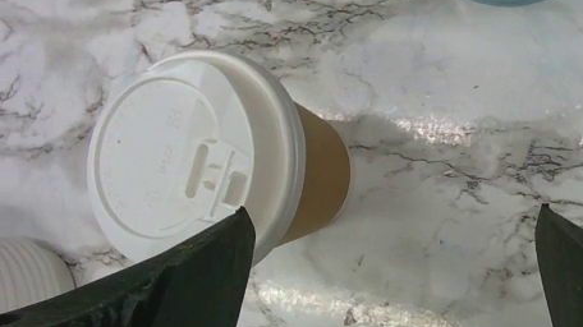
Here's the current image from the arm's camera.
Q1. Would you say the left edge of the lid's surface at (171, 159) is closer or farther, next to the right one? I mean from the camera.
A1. Farther.

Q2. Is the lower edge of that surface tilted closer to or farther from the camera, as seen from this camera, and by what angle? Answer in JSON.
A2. {"direction": "closer", "degrees": 6}

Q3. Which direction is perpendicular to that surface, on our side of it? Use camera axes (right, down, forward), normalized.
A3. x=-0.54, y=-0.06, z=-0.84

